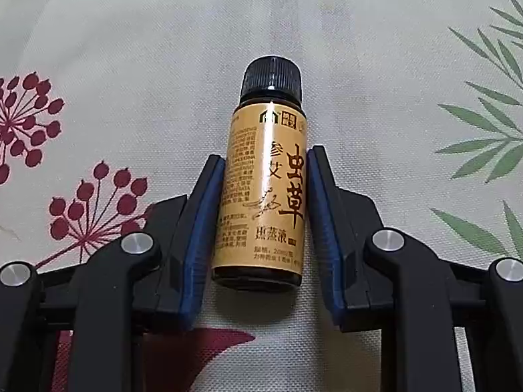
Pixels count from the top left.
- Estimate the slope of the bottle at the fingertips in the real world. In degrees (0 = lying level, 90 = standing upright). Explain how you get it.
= Ends: lower x=254, y=290; upper x=274, y=56
Axis, upper to lower (right, down, forward): (-0.08, 0.93, -0.36)
Up: (-0.06, -0.36, -0.93)
Result: 0 degrees
